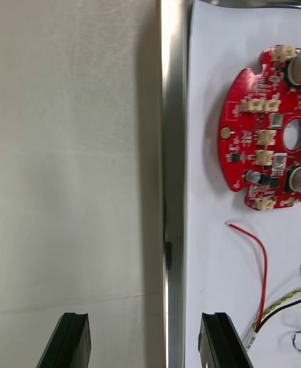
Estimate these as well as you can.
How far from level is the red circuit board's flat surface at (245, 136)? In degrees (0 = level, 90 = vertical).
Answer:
4 deg.
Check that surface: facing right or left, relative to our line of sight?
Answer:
Right.
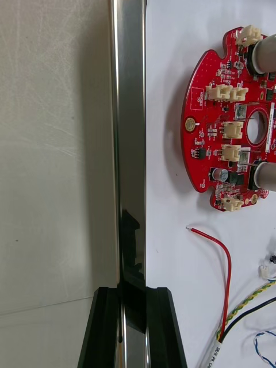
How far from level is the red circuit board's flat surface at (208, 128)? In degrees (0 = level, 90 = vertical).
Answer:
4 deg.
